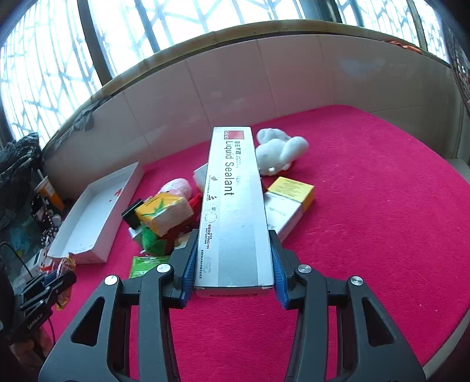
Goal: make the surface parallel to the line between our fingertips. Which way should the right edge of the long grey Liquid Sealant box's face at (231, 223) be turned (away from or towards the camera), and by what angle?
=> Turn it 1 degree away from the camera.
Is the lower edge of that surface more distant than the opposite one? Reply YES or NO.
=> NO
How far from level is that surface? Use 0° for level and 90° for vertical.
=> 18 degrees.
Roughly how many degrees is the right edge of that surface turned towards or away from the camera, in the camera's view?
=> 1 degree towards.
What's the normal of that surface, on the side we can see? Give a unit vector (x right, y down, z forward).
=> [0.00, -0.69, -0.72]
